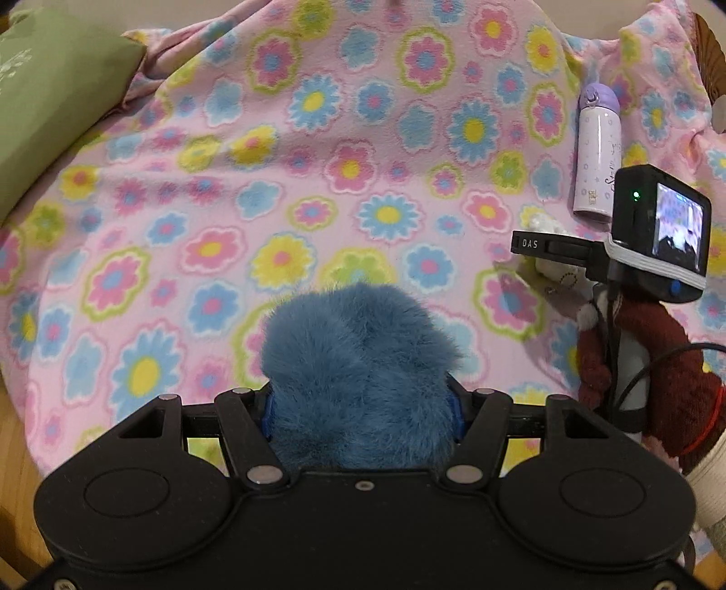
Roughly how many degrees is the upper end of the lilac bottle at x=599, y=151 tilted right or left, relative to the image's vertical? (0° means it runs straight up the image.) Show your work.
Ends: upper x=600, y=83; lower x=590, y=218
Result: 4 degrees right
